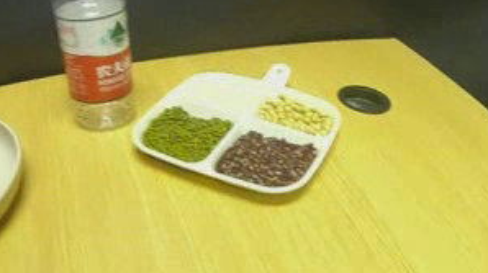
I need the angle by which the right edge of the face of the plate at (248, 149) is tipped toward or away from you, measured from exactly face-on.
Away from me by 4 degrees
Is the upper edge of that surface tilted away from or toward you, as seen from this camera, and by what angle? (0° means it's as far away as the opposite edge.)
Away from me by 50 degrees
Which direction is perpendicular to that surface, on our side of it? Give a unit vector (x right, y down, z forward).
(0.04, -0.78, -0.62)
